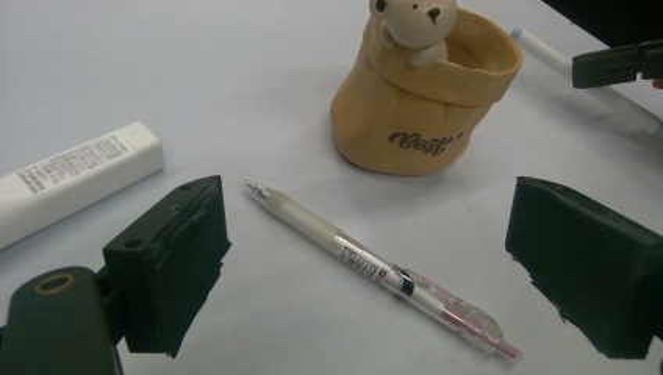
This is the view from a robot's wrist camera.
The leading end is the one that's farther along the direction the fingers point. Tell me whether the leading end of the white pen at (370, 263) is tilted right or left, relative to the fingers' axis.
left

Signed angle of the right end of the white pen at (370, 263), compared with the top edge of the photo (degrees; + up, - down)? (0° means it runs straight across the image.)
-32

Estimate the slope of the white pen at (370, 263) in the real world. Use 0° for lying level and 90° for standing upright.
0 degrees

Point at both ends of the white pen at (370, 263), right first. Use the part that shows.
(521, 356) and (244, 185)

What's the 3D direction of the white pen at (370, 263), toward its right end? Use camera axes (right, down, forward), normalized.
x=0.85, y=0.50, z=-0.15

